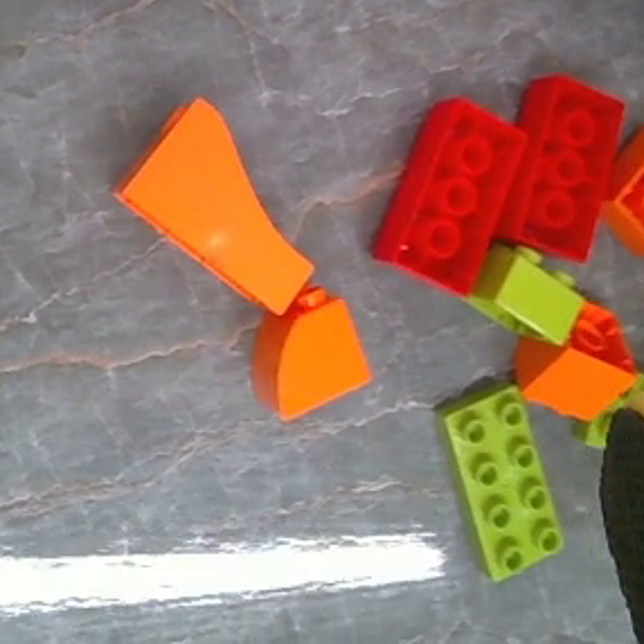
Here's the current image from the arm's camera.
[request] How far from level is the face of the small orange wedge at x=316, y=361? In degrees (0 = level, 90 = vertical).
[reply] 1 deg
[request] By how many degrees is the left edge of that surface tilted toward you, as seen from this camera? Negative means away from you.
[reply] 19
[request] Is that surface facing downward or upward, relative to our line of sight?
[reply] down
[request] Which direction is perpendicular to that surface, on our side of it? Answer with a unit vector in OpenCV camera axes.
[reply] (0.33, 0.13, -0.94)
